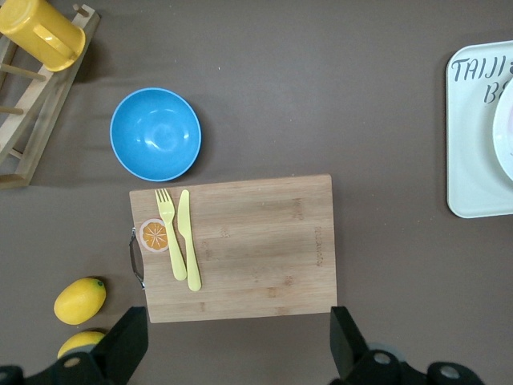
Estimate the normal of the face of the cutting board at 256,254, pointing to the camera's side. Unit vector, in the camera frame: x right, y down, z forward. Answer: x=-0.04, y=0.15, z=-0.99
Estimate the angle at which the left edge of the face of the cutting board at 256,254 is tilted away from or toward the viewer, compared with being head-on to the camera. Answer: 2° away from the viewer
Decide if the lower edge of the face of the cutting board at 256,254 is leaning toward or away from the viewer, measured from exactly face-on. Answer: away from the viewer
